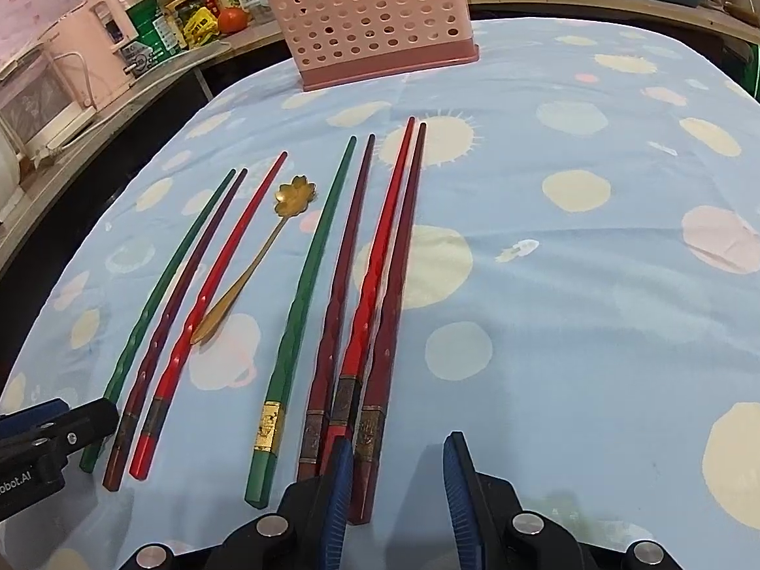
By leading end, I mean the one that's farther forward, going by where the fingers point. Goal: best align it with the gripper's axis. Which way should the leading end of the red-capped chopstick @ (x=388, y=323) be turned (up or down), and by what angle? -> Turn it down by 44°
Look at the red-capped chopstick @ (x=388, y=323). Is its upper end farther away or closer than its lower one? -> Farther away
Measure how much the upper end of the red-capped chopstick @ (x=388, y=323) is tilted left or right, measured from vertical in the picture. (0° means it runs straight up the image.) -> Right by 9°
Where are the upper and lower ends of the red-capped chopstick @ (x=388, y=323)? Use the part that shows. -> (x=422, y=122) and (x=356, y=524)
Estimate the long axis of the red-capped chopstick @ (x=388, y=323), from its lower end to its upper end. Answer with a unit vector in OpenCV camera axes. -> [0.15, -0.75, 0.64]
